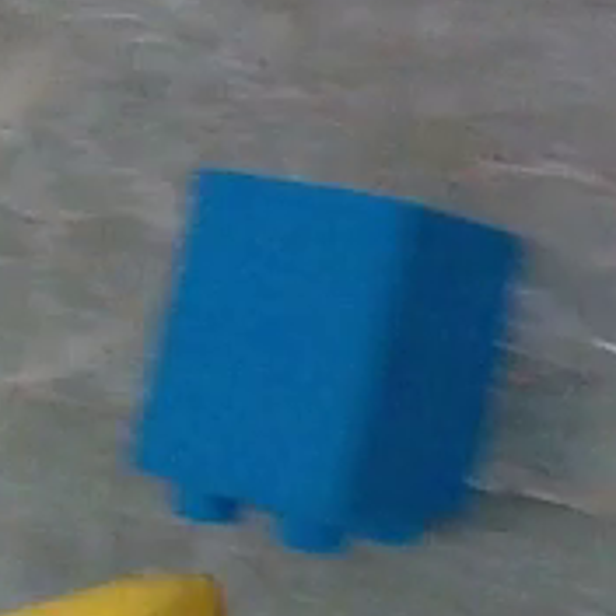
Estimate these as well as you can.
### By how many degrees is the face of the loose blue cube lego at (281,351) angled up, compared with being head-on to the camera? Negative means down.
6

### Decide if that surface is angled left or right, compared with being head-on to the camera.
Left

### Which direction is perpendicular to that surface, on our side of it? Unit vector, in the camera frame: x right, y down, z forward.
x=-0.58, y=-0.11, z=-0.81

